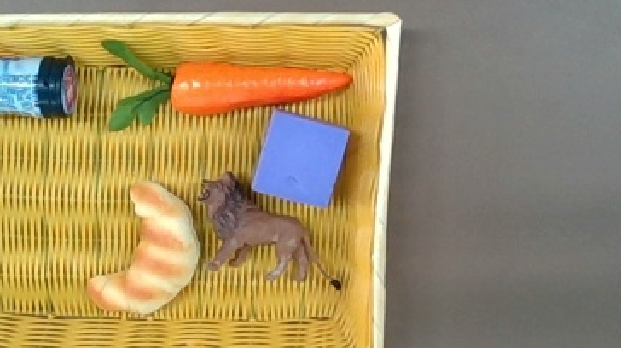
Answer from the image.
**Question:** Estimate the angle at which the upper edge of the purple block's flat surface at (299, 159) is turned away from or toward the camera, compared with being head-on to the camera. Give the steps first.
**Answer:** Normal (right, down, forward): x=-0.09, y=0.09, z=-0.99
Result: toward by 4°

